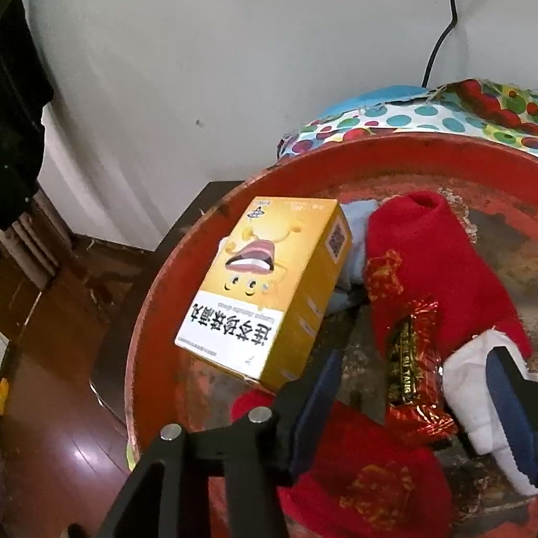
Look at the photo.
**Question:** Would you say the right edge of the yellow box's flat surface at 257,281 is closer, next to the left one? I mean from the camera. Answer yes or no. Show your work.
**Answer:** Normal (right, down, forward): [-0.44, -0.56, -0.70]
Result: Yes.

